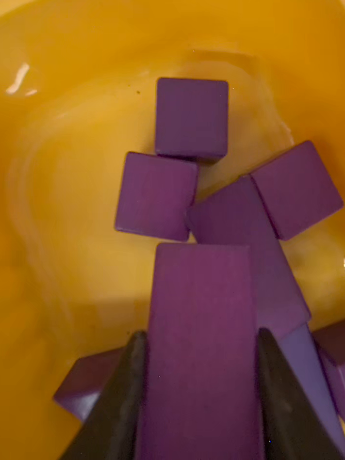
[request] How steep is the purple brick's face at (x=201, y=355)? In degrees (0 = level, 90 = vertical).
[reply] 31°.
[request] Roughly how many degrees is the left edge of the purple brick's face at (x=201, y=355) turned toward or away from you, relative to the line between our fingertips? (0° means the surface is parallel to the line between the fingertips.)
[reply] Away from me by 1°.
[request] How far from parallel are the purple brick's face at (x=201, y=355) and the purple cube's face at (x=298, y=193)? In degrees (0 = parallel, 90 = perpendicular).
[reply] 32°.
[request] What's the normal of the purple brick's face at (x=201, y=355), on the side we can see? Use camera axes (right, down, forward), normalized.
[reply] x=-0.08, y=-0.41, z=-0.91
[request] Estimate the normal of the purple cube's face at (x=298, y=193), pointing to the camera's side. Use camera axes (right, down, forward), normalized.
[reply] x=-0.05, y=0.14, z=-0.99
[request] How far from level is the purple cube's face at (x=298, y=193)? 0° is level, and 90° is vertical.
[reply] 2°.
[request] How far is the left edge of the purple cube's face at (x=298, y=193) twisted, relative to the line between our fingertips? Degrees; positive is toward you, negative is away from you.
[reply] 1
